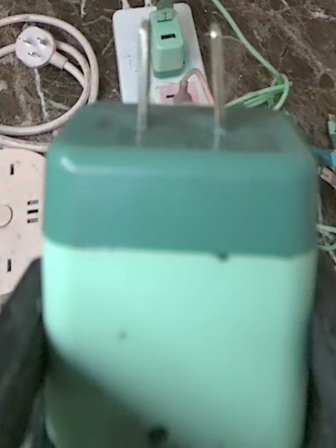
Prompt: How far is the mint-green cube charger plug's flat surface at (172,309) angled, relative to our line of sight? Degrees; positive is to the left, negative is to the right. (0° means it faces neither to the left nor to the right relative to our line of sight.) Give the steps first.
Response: Normal (right, down, forward): (-0.07, 0.48, -0.87)
Result: 4

